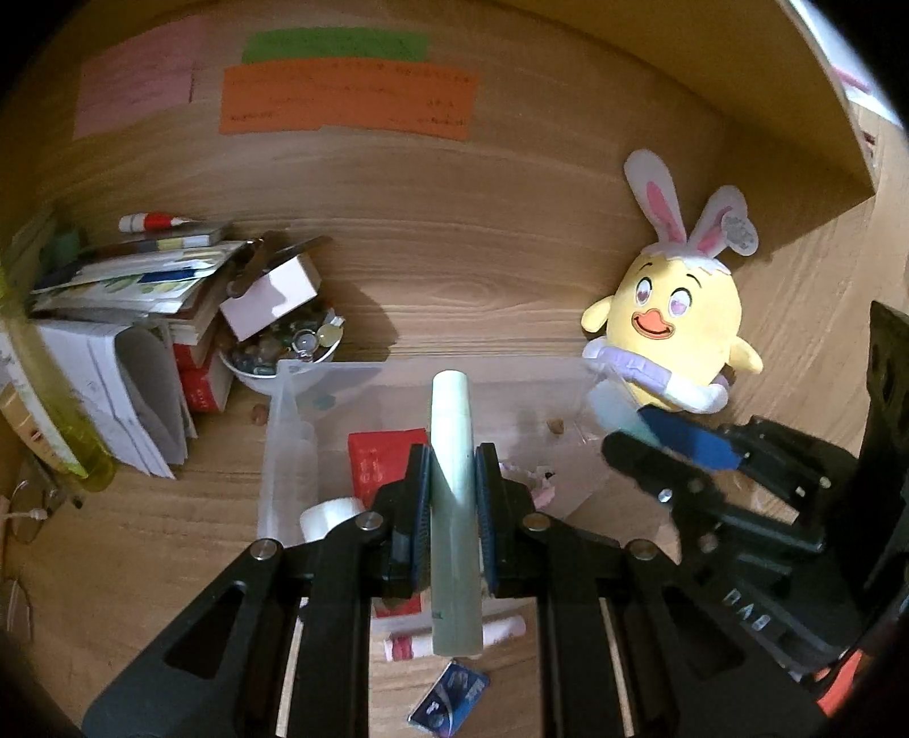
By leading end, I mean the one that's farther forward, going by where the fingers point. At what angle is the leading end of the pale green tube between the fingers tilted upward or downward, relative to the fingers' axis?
up by 37°
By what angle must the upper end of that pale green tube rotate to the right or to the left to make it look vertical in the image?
turn it right by 2°
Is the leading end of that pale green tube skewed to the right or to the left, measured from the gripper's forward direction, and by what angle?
left by 3°
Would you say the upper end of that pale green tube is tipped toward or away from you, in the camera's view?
away
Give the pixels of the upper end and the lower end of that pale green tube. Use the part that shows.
[448, 370] and [460, 658]
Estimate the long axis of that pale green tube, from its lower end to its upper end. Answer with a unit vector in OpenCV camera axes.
[-0.04, -0.79, 0.61]
